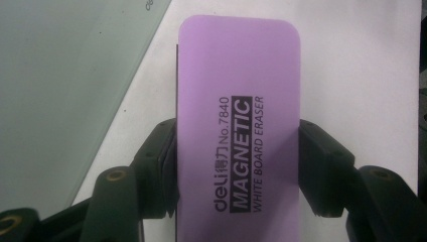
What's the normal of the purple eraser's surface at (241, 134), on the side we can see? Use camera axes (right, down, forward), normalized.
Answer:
(0.11, -0.01, -0.99)
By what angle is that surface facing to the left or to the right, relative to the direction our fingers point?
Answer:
7° right
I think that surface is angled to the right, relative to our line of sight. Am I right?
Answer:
yes
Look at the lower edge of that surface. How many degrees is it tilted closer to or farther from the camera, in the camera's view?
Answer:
3° farther
